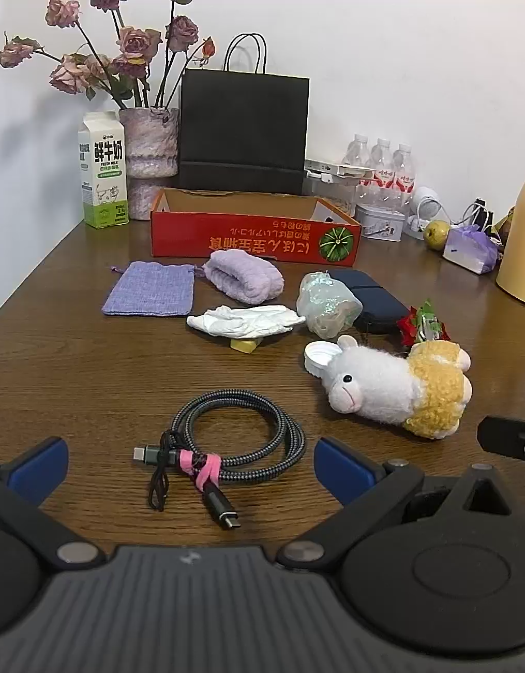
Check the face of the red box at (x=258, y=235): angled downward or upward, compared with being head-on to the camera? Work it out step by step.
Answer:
Normal (right, down, forward): x=0.15, y=0.55, z=-0.82
Result: Downward.
